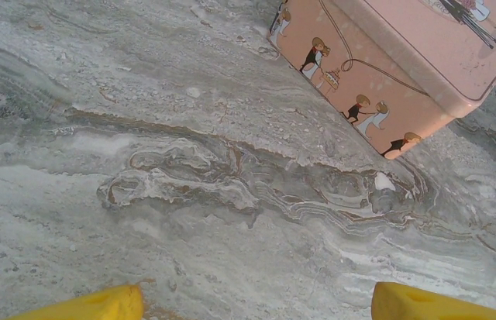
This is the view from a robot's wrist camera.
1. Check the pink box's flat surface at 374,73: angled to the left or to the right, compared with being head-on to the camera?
left
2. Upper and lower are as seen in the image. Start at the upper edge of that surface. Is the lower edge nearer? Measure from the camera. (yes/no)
no
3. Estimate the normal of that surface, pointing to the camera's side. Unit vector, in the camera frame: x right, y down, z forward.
x=-0.69, y=0.52, z=-0.50
